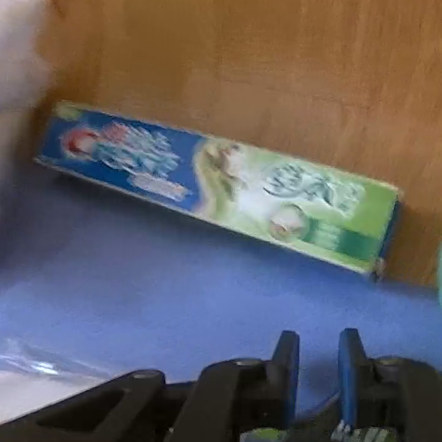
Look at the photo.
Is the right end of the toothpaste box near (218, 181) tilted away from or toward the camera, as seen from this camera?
Toward
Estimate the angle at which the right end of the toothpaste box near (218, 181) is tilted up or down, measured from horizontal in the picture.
Down by 17°
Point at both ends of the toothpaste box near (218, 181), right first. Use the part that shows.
(392, 238) and (44, 128)
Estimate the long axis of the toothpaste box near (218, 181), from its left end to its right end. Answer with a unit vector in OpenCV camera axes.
(0.86, 0.30, -0.42)
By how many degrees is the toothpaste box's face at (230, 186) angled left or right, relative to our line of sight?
Left by 17°
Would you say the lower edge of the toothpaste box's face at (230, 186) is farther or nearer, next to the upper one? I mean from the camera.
Nearer
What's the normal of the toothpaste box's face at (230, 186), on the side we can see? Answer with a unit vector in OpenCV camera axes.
(-0.27, -0.42, -0.87)
